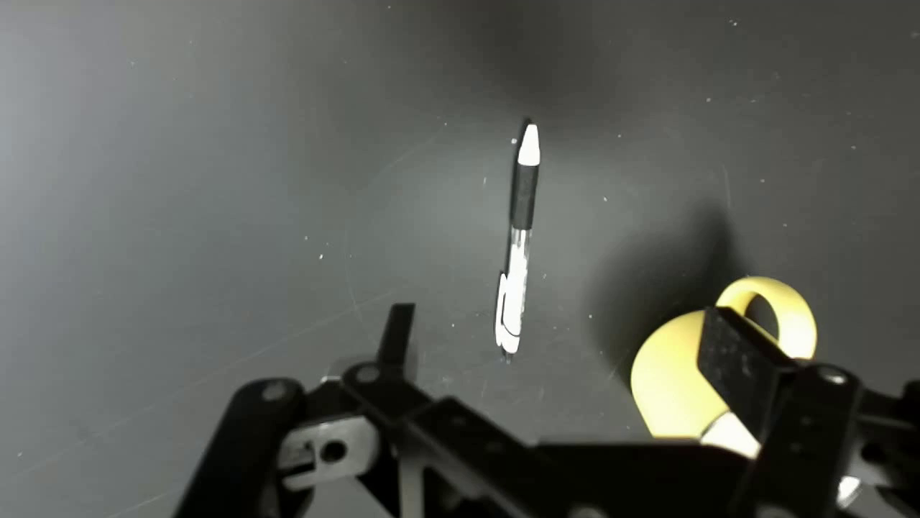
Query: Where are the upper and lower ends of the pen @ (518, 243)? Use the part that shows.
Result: (532, 121) and (504, 362)
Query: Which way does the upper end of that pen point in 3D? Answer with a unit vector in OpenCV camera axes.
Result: (0.07, -0.92, -0.38)
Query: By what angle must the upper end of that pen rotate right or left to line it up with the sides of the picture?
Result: Turn it 7° left
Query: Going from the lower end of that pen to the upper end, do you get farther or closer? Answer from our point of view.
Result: Closer
